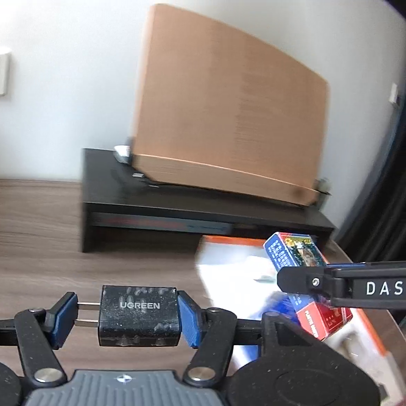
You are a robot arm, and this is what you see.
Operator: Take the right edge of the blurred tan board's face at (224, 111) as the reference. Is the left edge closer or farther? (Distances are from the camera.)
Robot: Closer.
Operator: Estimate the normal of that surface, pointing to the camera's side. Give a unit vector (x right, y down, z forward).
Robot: x=0.45, y=0.27, z=-0.85
